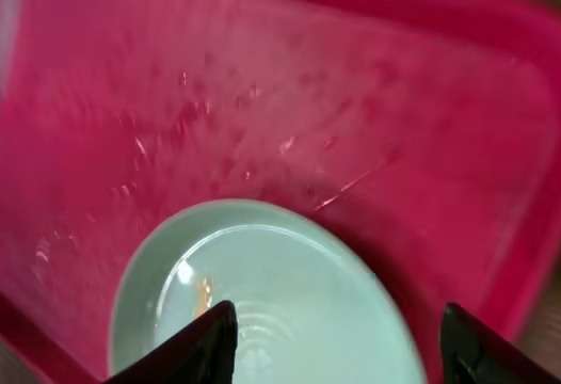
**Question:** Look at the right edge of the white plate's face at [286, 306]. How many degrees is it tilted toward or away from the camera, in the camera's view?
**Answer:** toward by 31°

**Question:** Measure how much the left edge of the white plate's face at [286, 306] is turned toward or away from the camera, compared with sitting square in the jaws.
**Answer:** away by 21°

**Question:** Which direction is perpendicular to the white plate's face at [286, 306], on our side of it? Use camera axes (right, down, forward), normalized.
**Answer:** (-0.51, 0.02, -0.86)

